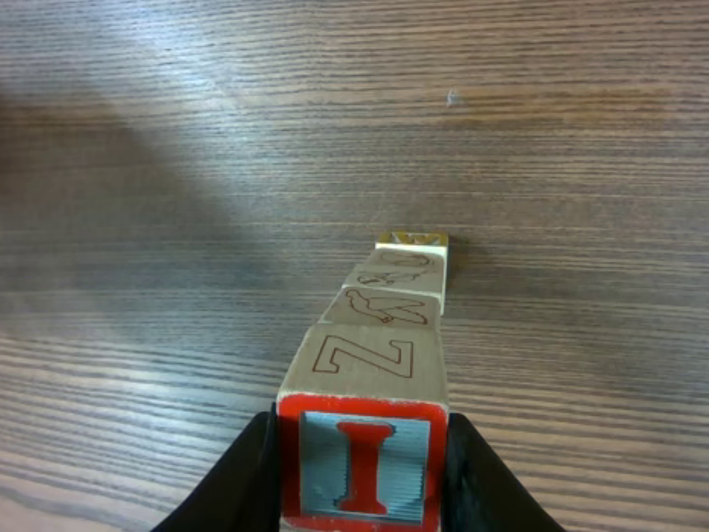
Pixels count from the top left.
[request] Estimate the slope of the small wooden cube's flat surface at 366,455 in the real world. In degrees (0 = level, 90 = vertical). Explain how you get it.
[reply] Normal (right, down, forward): x=-0.12, y=0.20, z=-0.97
Up: x=-0.20, y=0.24, z=-0.95
Result: 6 degrees
